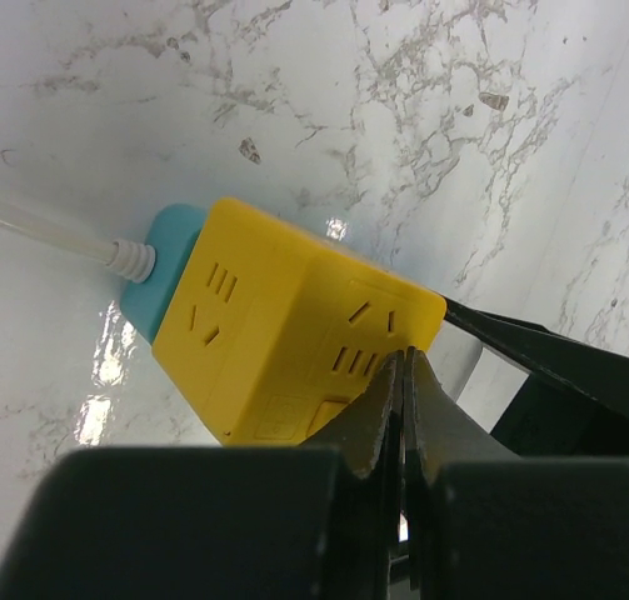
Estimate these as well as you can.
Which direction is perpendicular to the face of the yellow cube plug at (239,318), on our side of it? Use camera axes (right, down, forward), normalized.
x=-0.70, y=-0.23, z=-0.67
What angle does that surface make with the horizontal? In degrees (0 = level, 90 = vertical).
85°
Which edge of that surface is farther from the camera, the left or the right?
left
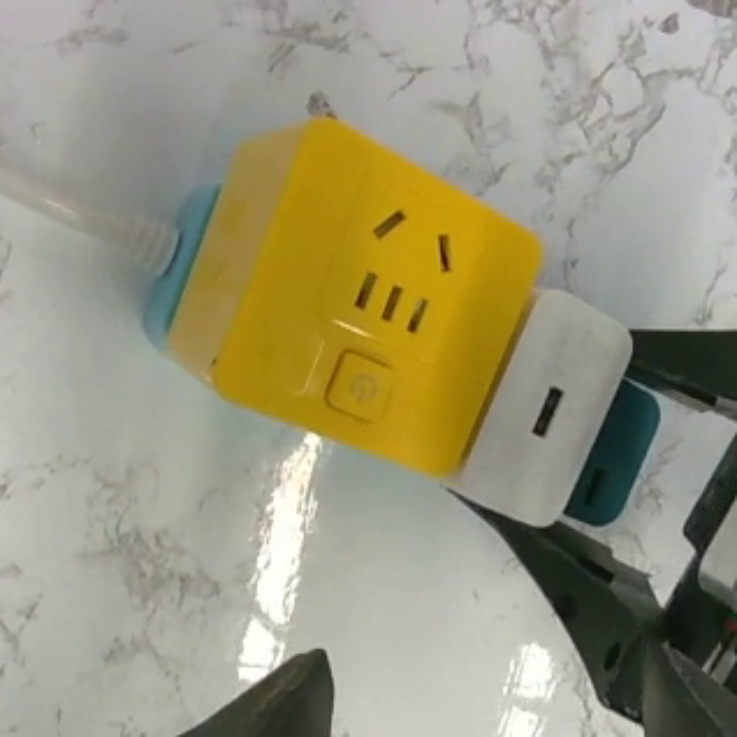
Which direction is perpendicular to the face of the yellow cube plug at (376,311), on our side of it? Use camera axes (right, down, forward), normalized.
x=0.37, y=0.13, z=-0.92
